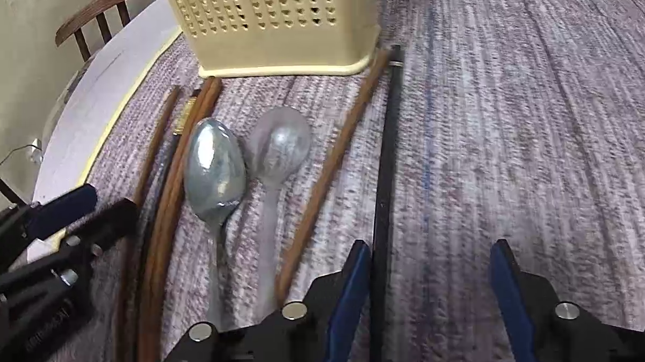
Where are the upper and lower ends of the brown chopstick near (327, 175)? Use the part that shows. (387, 50) and (277, 303)
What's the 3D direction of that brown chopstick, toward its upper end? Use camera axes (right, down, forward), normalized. [0.37, -0.82, 0.44]
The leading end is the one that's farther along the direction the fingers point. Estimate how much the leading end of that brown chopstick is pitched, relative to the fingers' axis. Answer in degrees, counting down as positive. -39
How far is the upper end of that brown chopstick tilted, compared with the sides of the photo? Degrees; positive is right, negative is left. 24
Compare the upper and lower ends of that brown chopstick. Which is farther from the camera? The upper end
